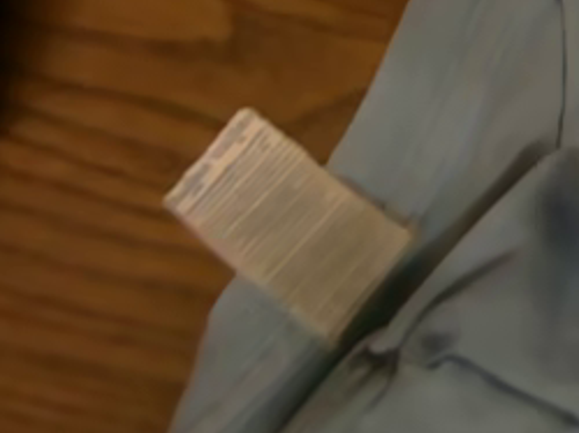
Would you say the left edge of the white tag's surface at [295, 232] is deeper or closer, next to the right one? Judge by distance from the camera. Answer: deeper
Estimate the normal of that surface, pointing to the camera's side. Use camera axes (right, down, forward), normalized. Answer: (-0.46, -0.07, -0.89)
